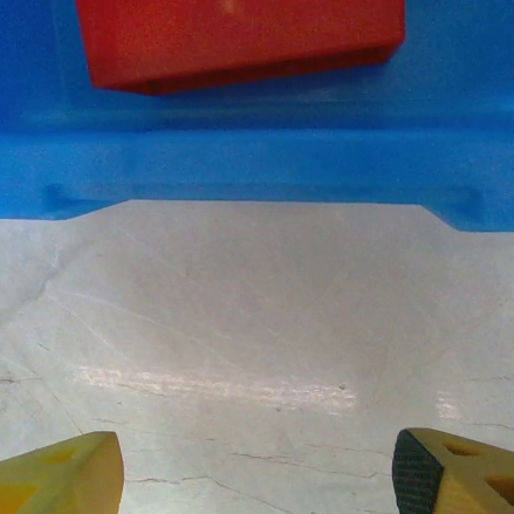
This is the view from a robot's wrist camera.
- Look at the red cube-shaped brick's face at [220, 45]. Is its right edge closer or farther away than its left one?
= Closer
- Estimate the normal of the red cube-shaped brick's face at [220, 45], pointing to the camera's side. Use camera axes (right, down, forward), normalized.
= (-0.16, 0.31, -0.94)
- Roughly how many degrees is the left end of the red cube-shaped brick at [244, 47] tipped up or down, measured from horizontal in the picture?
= 5° down
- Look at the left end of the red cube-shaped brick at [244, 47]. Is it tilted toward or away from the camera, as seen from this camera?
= Away
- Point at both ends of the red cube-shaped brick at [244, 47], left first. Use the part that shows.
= [88, 61] and [404, 34]
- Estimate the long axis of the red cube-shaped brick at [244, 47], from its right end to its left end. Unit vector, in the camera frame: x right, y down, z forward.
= (-0.99, 0.01, 0.15)
